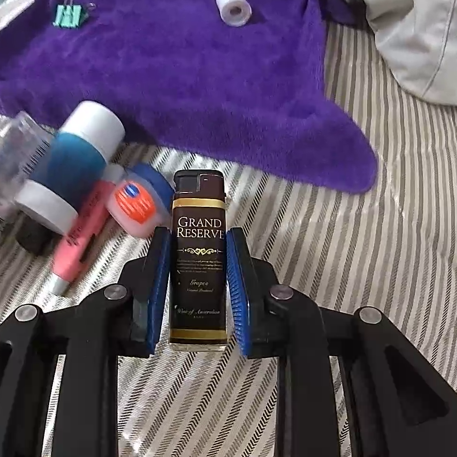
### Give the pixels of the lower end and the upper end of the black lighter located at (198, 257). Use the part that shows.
(197, 345) and (200, 169)

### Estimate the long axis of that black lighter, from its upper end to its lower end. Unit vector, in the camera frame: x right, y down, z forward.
(0.02, 0.95, -0.31)

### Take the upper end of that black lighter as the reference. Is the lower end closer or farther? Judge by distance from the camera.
closer

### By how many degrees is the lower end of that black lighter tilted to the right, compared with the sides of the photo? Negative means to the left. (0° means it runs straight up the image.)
-1

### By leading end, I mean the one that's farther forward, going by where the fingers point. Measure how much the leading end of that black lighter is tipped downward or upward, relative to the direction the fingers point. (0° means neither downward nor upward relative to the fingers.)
44° upward

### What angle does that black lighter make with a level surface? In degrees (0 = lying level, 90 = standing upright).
0°

